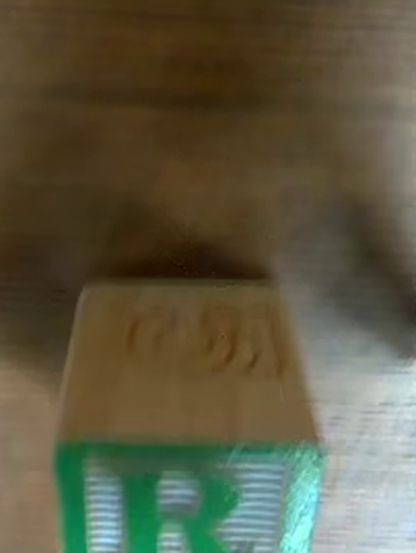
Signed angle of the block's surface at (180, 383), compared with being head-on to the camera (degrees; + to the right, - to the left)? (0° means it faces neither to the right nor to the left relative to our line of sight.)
2

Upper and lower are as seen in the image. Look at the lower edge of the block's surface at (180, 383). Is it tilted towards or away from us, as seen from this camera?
towards

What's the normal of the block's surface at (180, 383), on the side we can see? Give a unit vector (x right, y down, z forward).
x=0.05, y=-0.80, z=-0.60

